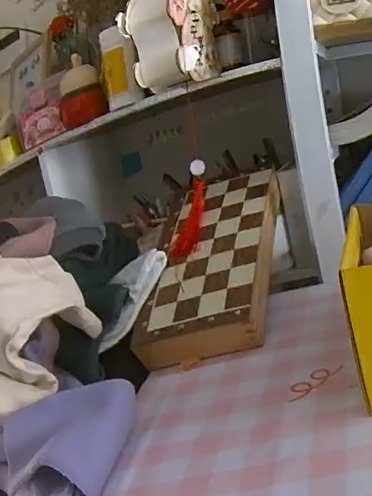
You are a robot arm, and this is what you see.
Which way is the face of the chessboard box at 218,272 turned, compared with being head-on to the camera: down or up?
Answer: up
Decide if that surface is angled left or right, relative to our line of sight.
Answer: left
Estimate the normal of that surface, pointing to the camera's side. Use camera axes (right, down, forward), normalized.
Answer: x=-0.41, y=-0.72, z=-0.56
